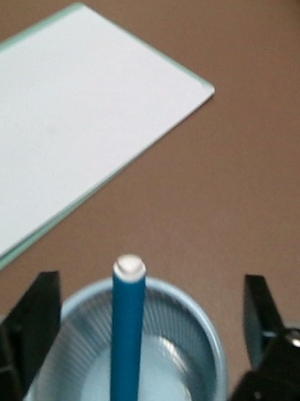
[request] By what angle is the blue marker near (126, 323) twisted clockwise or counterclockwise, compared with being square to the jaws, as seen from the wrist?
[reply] CW by 5 degrees
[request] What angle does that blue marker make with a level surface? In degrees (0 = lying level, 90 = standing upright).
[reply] 57 degrees
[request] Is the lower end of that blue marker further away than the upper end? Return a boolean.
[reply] true
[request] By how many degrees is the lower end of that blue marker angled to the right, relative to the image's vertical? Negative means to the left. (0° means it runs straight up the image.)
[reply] -2
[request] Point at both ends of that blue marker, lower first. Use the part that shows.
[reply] (123, 400) and (129, 255)
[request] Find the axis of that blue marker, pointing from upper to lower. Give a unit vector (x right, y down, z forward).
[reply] x=-0.05, y=0.89, z=0.45
